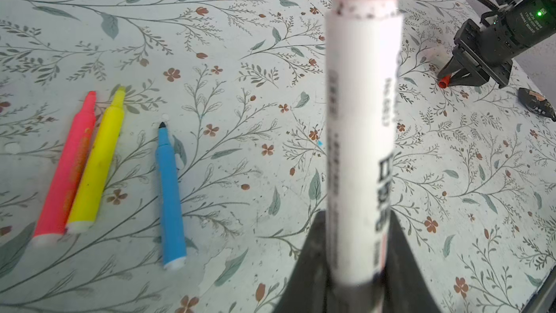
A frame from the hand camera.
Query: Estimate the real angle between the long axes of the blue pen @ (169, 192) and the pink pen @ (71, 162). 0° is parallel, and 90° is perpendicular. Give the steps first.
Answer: Ends: lower (177, 269); upper (162, 122)
Axis, upper to lower (right, down, forward): [0.31, 0.90, -0.31]
Other ends: upper (94, 91); lower (46, 245)
Other axis, lower to upper: [-0.13, -0.92, 0.36]
Result: 11°
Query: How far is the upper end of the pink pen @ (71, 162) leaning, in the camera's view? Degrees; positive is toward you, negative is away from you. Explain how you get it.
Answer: Ends: upper (94, 91); lower (46, 245)
Axis, lower to upper (right, down, forward): [-0.13, -0.92, 0.36]
Result: -23
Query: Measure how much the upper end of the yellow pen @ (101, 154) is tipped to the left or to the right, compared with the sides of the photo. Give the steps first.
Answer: Ends: upper (123, 87); lower (76, 233)
Result: Right by 18°
